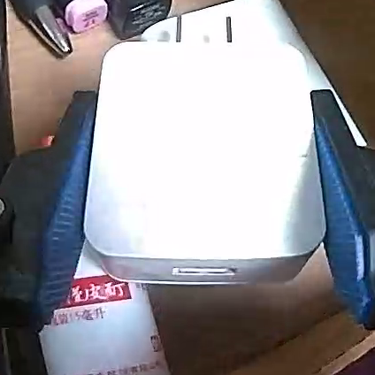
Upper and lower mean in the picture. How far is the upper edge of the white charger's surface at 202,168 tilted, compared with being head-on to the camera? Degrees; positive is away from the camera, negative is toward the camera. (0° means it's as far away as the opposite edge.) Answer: 16
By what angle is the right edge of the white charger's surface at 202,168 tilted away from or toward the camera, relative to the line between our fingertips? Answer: 1° away from the camera
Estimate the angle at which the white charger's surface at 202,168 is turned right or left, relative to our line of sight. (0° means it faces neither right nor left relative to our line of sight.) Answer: 2° right
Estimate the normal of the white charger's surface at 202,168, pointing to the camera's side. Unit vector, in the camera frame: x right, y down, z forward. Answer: (0.01, -0.25, -0.97)
